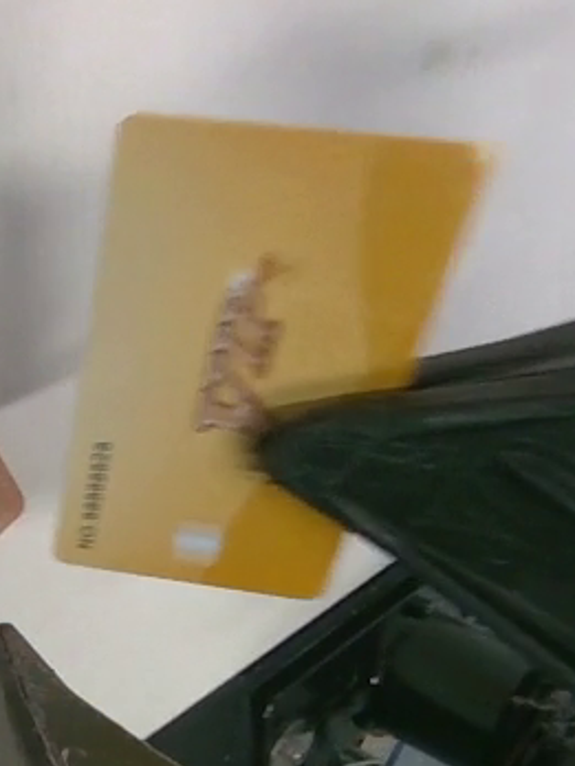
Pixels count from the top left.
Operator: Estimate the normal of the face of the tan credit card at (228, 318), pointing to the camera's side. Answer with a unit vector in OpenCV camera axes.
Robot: x=0.22, y=0.40, z=-0.89
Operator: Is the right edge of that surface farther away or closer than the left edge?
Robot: farther away
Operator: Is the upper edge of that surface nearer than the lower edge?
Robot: yes
